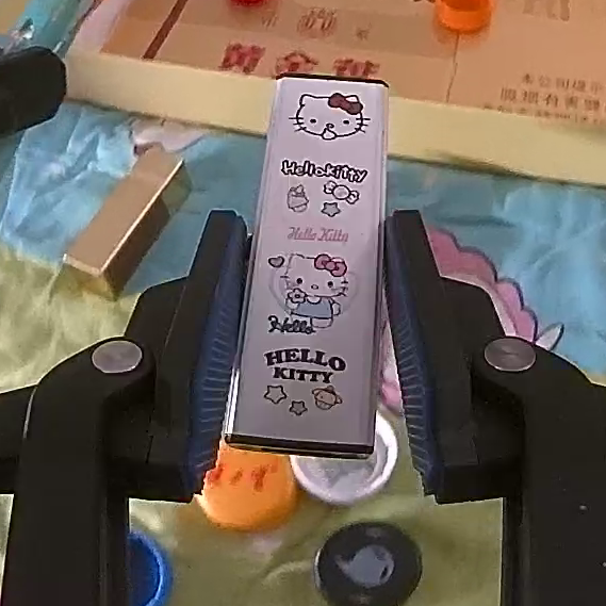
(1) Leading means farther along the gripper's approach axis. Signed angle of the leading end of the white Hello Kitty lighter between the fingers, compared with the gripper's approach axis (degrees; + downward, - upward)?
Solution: -36
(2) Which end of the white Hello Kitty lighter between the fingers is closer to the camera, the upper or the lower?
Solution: Lower
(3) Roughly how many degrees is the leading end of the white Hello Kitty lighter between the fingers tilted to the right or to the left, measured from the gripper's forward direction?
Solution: 5 degrees right
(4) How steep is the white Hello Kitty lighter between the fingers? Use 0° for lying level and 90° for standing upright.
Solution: 11 degrees
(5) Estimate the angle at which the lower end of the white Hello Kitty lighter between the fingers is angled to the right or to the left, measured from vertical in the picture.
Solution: 4 degrees left
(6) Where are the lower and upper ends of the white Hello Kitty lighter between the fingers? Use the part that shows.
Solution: (x=301, y=454) and (x=330, y=78)
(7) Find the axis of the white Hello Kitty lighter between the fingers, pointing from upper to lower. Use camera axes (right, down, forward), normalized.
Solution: [-0.08, 0.95, -0.31]
